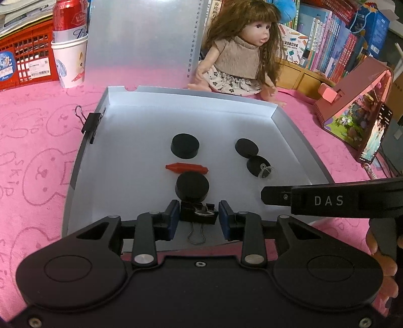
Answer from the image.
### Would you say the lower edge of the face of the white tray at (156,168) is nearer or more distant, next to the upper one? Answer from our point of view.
nearer

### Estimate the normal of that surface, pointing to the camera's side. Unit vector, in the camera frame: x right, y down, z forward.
(0.24, -0.63, -0.73)

